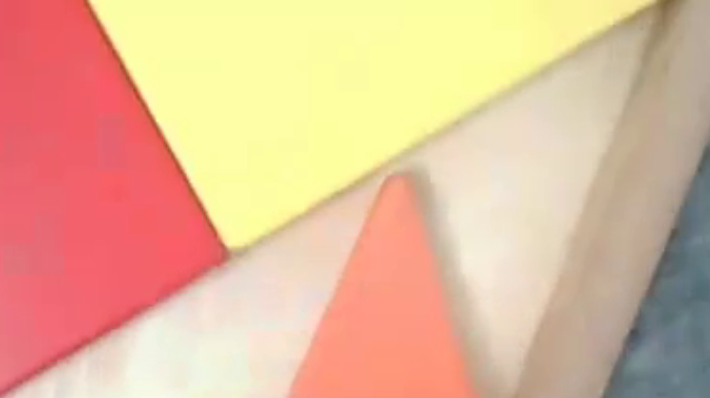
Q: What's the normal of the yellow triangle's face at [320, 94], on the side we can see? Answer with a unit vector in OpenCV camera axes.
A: [0.11, -0.02, -0.99]
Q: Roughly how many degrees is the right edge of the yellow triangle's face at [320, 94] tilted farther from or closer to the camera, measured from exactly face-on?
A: farther from the camera by 4 deg
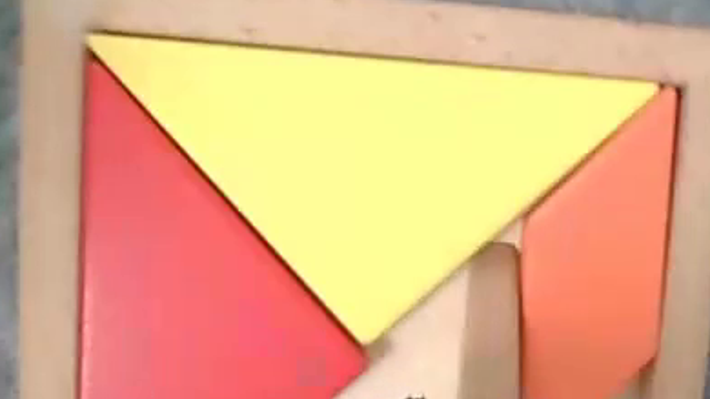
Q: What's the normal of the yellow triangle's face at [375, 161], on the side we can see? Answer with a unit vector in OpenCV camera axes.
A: [-0.08, -0.01, -1.00]
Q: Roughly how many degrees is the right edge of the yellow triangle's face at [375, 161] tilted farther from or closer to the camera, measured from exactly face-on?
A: closer to the camera by 3 deg
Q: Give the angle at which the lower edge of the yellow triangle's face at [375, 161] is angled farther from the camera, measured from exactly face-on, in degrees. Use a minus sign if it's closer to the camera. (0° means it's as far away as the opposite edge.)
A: -3
